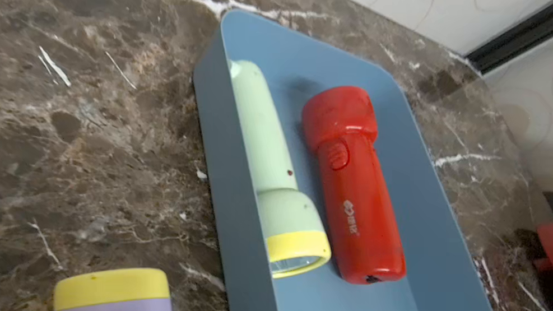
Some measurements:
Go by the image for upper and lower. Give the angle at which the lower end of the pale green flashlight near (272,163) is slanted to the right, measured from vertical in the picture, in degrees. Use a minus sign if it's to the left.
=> 16
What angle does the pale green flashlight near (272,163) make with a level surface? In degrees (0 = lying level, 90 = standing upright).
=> 6 degrees
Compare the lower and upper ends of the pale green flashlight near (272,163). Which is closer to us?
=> The lower end
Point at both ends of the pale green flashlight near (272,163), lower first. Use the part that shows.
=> (304,272) and (241,57)
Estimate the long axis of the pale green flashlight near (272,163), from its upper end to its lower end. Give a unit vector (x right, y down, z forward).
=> [0.26, 0.83, -0.50]
